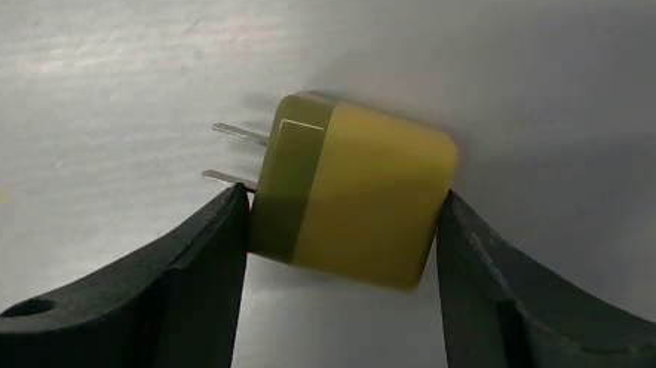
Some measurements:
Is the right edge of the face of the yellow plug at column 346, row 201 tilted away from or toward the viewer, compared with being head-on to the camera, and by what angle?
6 deg toward the viewer.
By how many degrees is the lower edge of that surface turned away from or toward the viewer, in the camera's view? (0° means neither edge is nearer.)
12 deg away from the viewer.
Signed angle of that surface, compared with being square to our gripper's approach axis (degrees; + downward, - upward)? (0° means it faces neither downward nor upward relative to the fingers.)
-45
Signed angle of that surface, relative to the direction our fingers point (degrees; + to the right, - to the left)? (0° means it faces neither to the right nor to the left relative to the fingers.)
-4
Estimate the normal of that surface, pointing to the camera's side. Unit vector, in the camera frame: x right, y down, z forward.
(-0.13, 0.18, -0.98)
